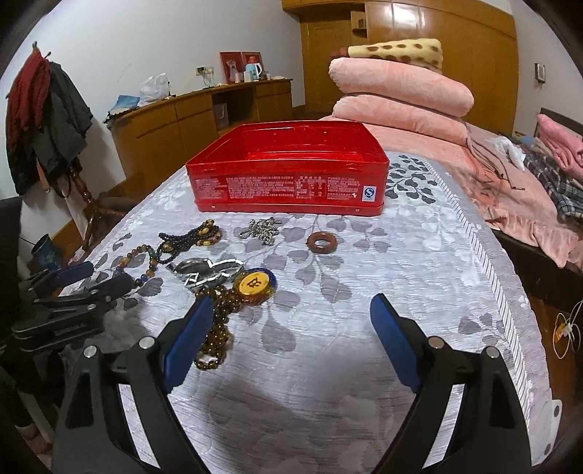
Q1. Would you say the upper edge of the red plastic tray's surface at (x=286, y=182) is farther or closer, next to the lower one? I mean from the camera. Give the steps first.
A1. Normal (right, down, forward): x=-0.13, y=0.64, z=-0.76
Result: closer

